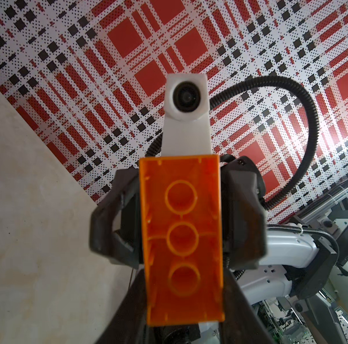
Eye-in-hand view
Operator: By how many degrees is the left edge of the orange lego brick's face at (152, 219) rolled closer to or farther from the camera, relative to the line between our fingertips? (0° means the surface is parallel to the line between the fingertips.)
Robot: Closer by 2 degrees
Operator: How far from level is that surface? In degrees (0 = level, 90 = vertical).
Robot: 83 degrees
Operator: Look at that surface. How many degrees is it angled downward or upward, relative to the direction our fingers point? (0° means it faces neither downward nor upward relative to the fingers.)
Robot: Up by 30 degrees
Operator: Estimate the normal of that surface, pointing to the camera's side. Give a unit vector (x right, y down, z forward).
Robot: [-0.01, -0.04, -1.00]
